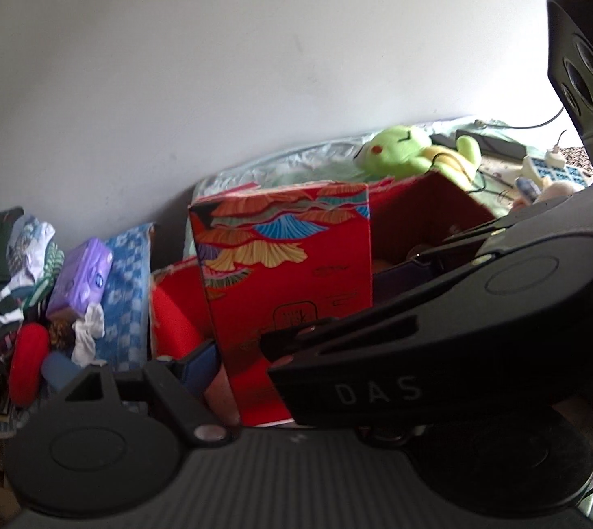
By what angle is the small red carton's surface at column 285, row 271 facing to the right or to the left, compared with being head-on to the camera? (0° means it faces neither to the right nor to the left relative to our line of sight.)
right by 9°
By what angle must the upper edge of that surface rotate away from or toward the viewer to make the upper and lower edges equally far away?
turn it away from the viewer by 16°
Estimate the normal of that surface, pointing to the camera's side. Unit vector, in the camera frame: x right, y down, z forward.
x=0.19, y=0.24, z=-0.95
